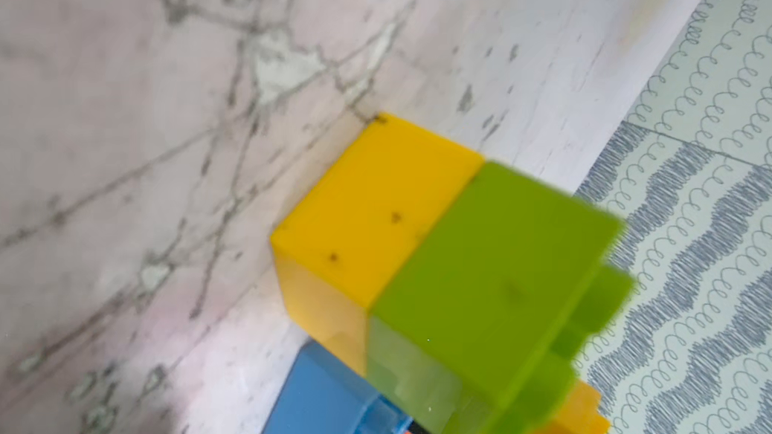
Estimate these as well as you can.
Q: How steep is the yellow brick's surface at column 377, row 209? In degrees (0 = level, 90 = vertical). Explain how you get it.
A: Normal (right, down, forward): x=0.03, y=-0.54, z=-0.84
Up: x=0.83, y=0.48, z=-0.27
Result: 90°.
